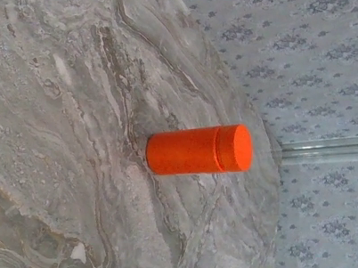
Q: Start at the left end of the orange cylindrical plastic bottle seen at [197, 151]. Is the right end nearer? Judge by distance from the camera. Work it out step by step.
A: Ends: right [252, 148]; left [146, 155]
Axis, left to right (right, down, forward): (0.86, -0.09, -0.50)
Result: Yes
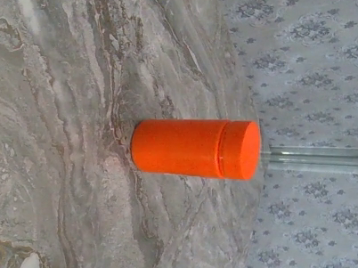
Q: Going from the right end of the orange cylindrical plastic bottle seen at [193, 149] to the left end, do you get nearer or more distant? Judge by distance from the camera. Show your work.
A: Ends: left [131, 146]; right [259, 152]
Axis, right to left (right, down, forward): (-0.88, -0.03, 0.47)
Result: More distant
